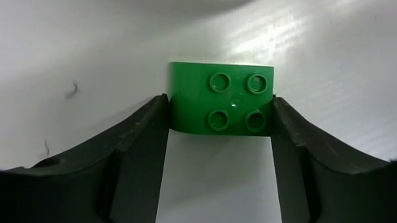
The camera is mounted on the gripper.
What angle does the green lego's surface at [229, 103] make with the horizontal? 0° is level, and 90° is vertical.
6°
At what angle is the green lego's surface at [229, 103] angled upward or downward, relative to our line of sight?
down by 4°
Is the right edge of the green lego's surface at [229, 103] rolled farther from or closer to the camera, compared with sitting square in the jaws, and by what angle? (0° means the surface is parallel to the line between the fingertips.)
farther by 1°
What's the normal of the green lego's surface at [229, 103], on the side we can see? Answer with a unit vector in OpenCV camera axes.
x=-0.09, y=0.09, z=-0.99
